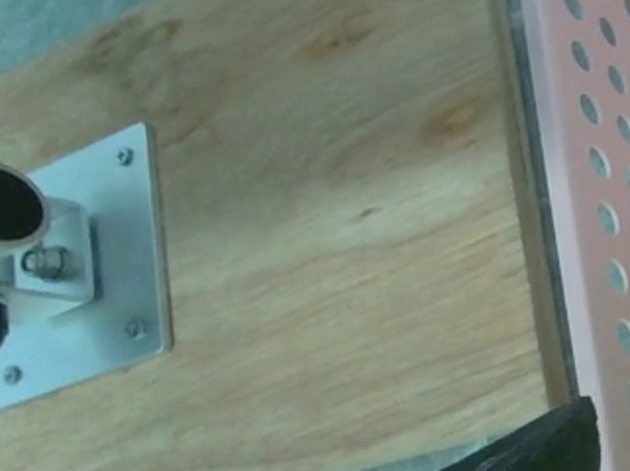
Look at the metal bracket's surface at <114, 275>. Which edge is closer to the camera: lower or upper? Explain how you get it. Normal (right, down, forward): x=-0.75, y=-0.16, z=-0.64
Result: Lower
